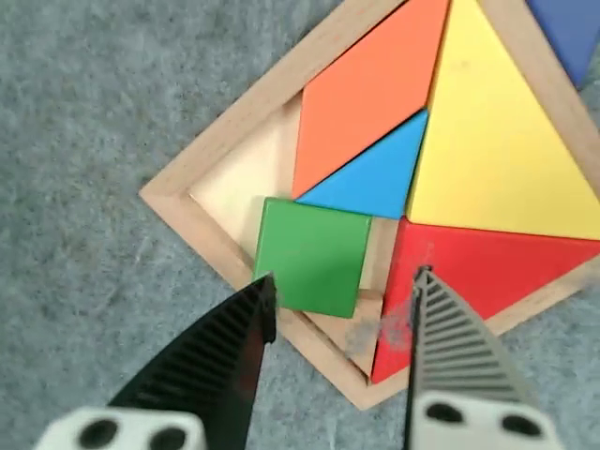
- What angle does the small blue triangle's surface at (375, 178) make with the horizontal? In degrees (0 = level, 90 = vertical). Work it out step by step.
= Normal (right, down, forward): [-0.06, 0.39, -0.92]
Up: [-0.06, 0.39, -0.92]
Result: 1 degree
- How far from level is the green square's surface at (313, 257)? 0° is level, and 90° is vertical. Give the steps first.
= Normal (right, down, forward): [-0.04, 0.34, -0.94]
Up: [-0.06, 0.39, -0.92]
Result: 3 degrees
